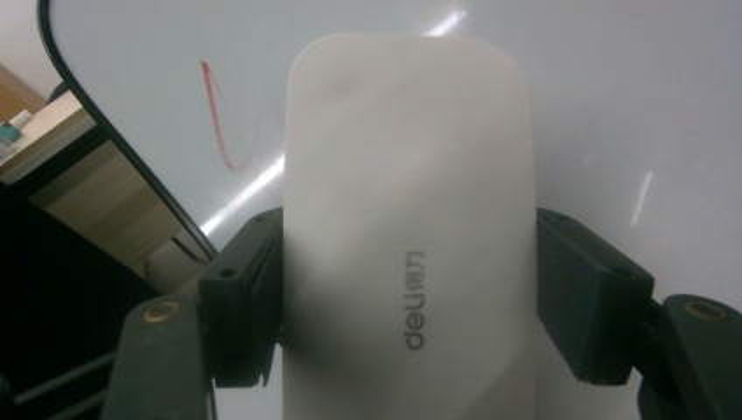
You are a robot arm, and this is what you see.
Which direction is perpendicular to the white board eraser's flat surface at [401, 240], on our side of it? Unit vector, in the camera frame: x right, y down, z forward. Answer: x=0.06, y=-0.09, z=-0.99
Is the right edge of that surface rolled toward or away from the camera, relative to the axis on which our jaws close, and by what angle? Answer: 3° away
